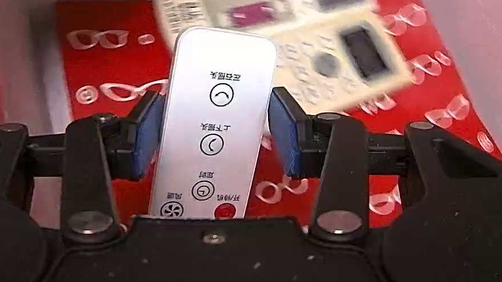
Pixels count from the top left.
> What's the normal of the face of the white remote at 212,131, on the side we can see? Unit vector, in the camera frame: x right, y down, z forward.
[0.18, 0.23, -0.96]
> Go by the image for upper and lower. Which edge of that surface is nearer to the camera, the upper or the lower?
the upper edge
